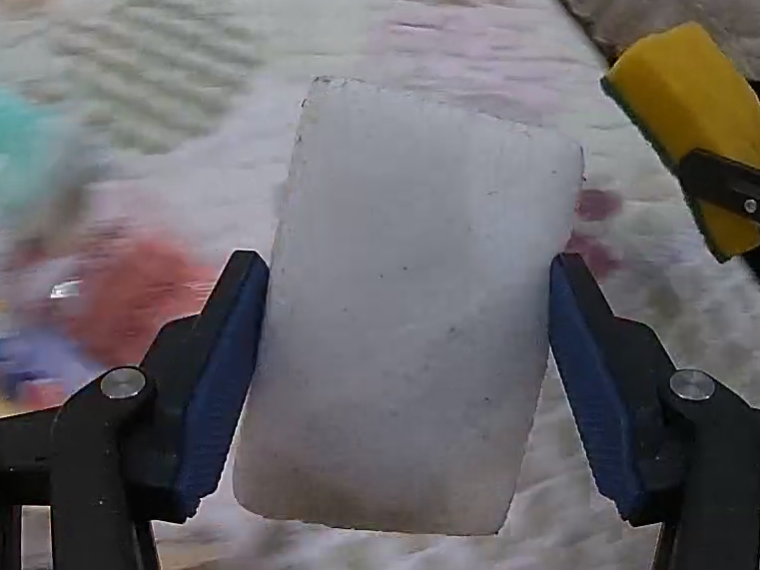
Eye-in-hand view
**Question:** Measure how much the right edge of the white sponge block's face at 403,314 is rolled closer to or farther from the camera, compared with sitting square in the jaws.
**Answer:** farther by 6 deg

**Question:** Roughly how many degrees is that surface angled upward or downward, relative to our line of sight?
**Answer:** down by 12 deg

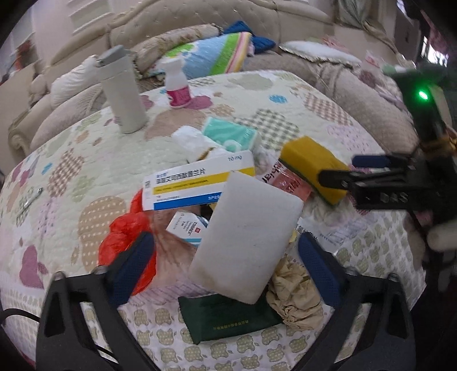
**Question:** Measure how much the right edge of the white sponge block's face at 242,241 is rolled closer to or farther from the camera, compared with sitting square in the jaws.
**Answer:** closer by 7 deg

